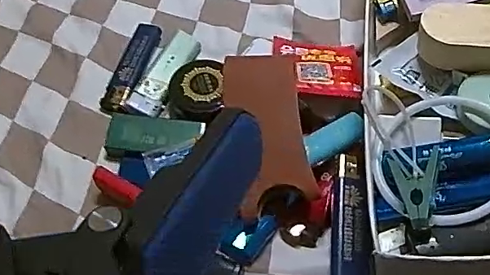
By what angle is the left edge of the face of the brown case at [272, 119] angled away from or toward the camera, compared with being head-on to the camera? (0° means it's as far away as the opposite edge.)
8 deg away.

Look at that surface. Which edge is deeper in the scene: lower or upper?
Upper.

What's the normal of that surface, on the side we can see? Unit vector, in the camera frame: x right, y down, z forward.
(-0.17, -0.44, -0.88)

